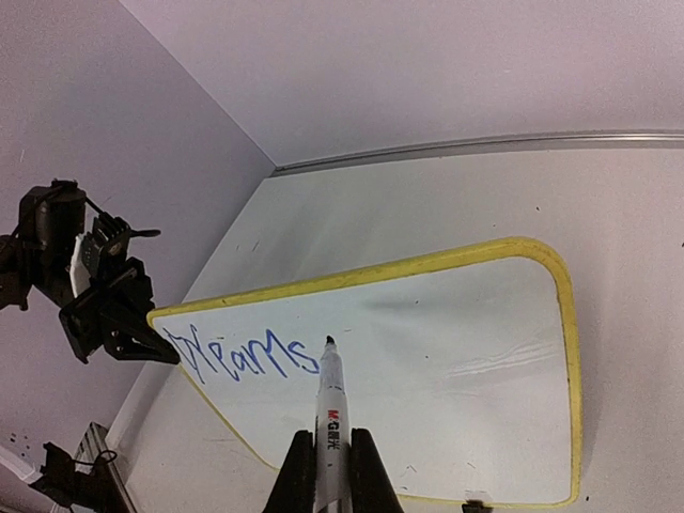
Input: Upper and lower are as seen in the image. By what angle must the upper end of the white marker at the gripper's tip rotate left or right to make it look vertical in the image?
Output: turn it 1° right
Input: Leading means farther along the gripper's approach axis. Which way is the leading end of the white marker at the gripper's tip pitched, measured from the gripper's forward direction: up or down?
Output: down
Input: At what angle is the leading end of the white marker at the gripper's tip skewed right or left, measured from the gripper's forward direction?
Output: 1° left
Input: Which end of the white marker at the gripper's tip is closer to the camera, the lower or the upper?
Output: lower
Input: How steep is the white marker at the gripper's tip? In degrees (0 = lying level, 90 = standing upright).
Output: 26°
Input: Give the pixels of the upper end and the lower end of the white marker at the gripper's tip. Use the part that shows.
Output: (331, 336) and (334, 512)
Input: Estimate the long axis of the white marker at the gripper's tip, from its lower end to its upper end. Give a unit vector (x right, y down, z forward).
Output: x=-0.04, y=-0.22, z=0.97
